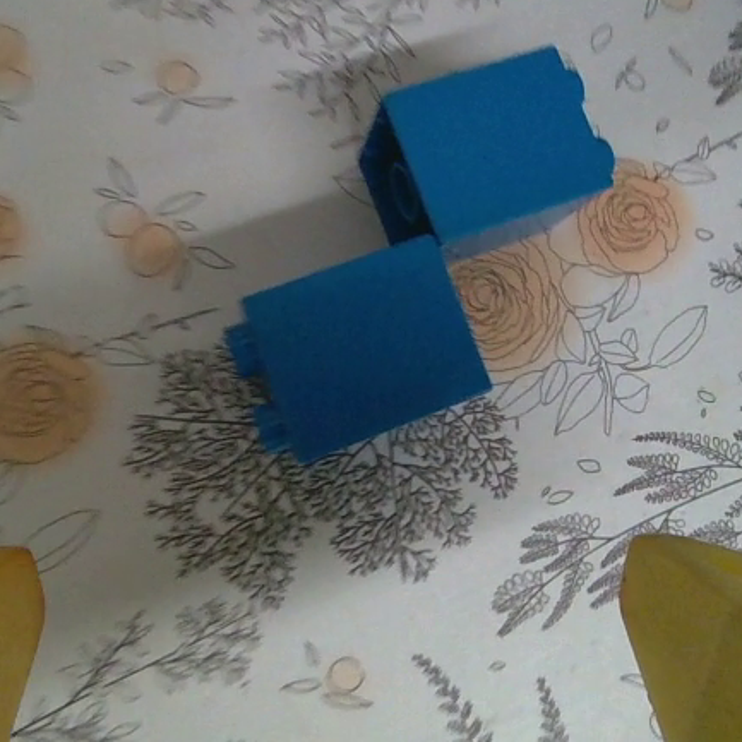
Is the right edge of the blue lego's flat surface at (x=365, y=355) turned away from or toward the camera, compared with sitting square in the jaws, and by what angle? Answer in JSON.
{"direction": "away", "degrees": 6}
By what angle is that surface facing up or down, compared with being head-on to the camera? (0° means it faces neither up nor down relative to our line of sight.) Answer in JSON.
{"direction": "up", "degrees": 6}
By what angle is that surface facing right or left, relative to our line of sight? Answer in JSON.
{"direction": "right", "degrees": 10}
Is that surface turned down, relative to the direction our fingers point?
No
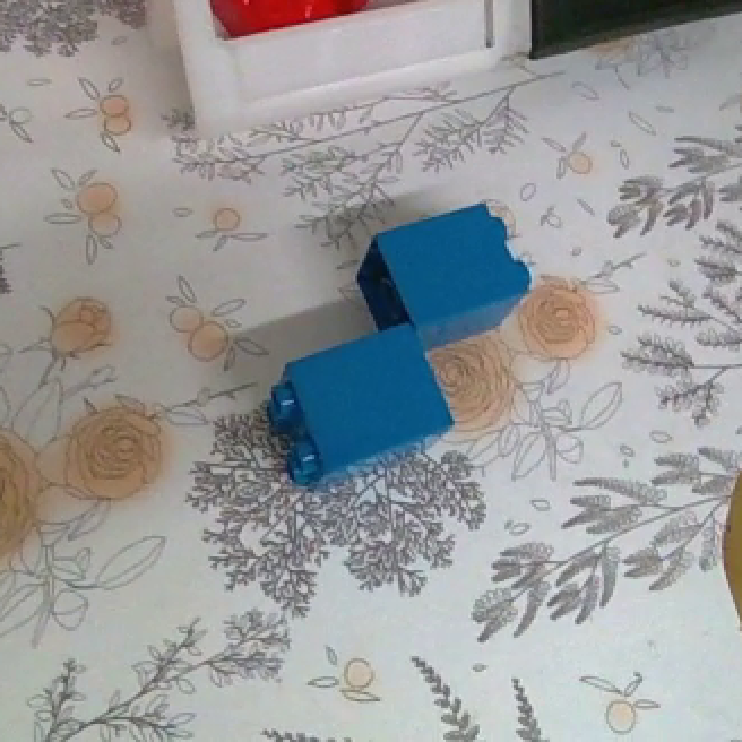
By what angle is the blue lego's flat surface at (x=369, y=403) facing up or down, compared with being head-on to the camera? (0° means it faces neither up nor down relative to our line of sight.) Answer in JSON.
{"direction": "up", "degrees": 15}
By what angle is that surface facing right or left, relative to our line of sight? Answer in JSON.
{"direction": "right", "degrees": 11}
